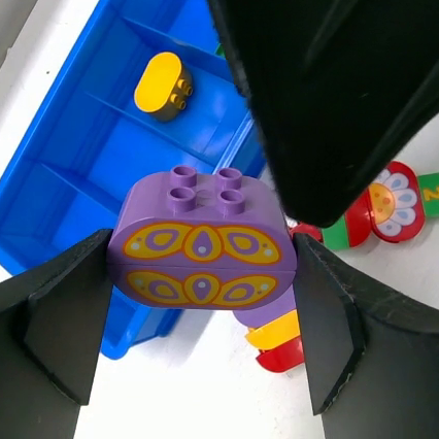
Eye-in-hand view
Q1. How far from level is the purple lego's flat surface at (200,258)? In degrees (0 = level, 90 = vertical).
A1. 43 degrees

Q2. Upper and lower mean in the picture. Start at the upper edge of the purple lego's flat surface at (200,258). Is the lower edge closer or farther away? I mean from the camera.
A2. farther away

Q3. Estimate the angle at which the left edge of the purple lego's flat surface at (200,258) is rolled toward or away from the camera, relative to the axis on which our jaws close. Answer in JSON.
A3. {"direction": "toward", "degrees": 2}

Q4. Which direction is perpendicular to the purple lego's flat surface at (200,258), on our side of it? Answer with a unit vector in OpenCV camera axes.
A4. x=0.03, y=0.54, z=-0.84

